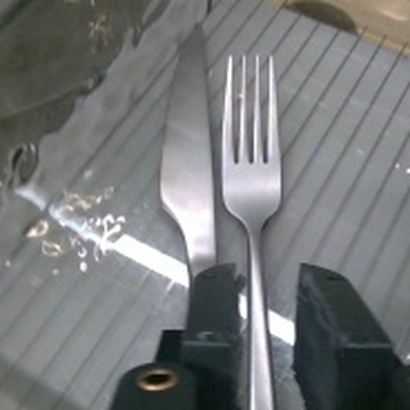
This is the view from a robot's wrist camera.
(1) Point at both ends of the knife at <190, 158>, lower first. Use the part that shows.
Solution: <196, 275> and <183, 28>
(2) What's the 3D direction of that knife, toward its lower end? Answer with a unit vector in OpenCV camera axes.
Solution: [0.05, 0.87, -0.49]
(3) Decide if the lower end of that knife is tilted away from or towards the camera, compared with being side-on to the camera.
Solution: towards
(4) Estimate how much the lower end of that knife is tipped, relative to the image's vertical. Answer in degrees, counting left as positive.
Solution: -3
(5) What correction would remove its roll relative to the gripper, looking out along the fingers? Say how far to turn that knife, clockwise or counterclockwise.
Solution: turn it 5 degrees clockwise
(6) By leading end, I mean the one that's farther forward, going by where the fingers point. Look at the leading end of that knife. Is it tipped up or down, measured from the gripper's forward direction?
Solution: up
